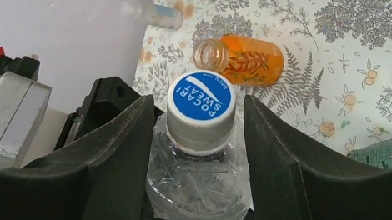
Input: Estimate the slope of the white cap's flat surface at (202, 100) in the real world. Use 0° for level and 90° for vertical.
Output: 57°.
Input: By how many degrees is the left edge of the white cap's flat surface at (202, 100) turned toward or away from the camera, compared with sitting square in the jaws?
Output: Away by 1°.
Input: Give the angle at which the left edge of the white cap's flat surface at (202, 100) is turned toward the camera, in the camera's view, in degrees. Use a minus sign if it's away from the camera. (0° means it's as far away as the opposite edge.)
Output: -1
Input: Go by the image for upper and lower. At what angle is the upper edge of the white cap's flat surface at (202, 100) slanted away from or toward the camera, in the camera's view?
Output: Away by 31°.
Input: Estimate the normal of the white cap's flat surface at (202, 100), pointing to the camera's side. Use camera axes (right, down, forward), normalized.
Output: [-0.03, -0.49, -0.87]
